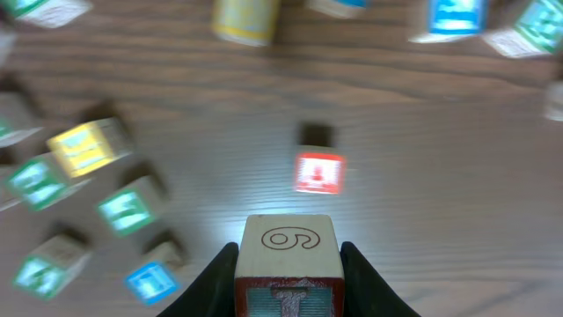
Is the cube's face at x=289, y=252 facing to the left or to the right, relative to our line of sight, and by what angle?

1° left

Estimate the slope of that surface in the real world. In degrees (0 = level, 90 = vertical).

81°

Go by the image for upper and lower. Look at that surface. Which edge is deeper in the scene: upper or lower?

upper

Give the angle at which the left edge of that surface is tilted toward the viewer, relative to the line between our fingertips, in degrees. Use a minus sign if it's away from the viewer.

-2

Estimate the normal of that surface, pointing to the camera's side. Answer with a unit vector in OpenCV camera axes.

(-0.03, -0.93, -0.38)

